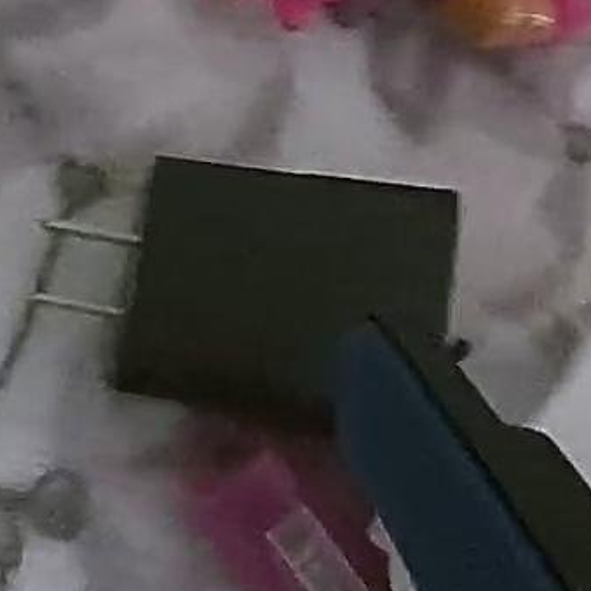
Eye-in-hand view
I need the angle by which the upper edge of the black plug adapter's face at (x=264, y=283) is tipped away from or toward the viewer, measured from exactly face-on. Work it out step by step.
Normal (right, down, forward): [0.20, -0.12, -0.97]
Result: away from the viewer by 8°
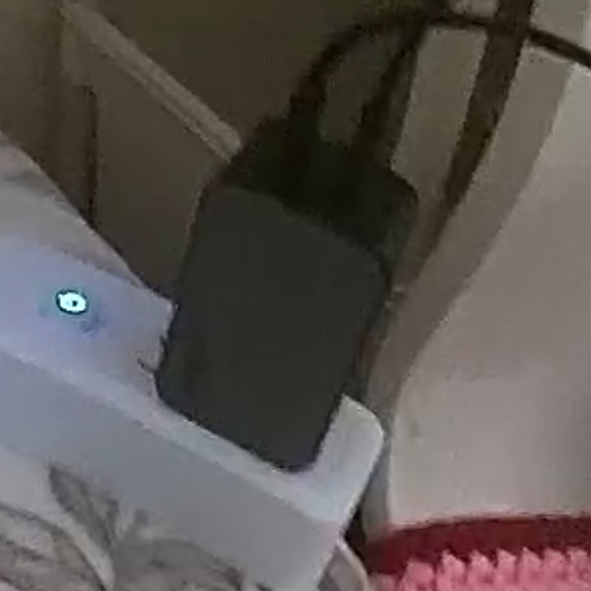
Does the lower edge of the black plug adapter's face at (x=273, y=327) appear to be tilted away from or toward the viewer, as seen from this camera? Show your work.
Normal (right, down, forward): [-0.26, 0.52, -0.81]
Result: away from the viewer
